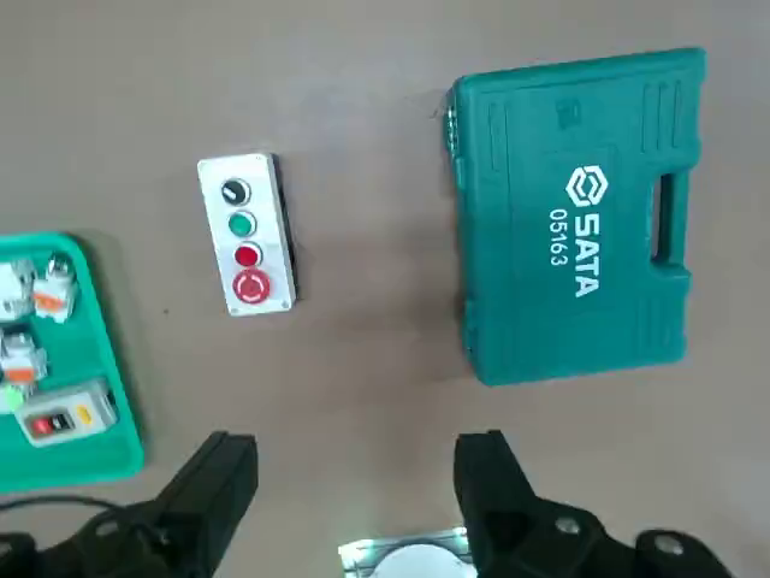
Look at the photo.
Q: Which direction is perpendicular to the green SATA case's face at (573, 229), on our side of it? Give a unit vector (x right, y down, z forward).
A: [0.04, 0.28, -0.96]
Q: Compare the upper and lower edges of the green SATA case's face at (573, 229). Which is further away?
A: Lower.
